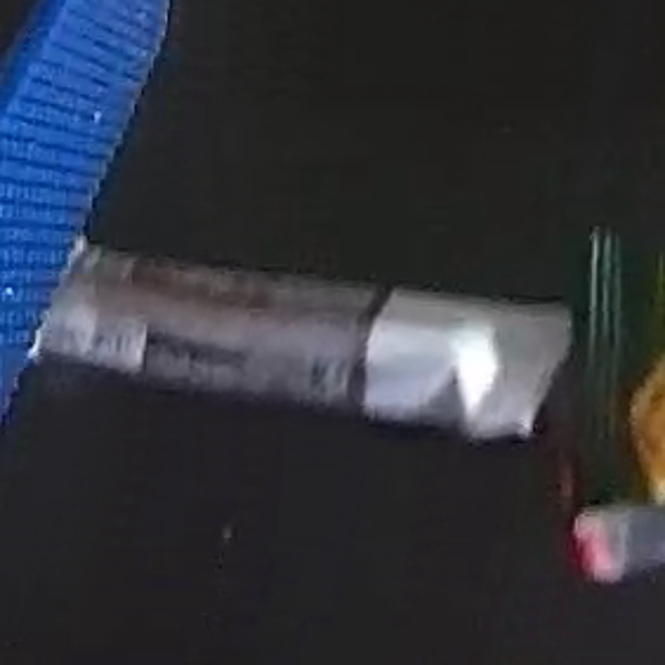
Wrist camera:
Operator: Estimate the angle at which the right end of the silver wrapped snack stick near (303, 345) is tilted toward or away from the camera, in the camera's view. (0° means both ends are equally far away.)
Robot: 20° toward
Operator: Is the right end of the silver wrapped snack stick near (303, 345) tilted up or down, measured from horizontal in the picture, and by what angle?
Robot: 9° down
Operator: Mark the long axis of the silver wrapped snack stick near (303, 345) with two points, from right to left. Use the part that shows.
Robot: (566, 378) and (43, 293)
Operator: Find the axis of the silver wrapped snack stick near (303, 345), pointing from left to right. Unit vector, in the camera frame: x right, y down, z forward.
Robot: x=0.94, y=0.13, z=-0.31
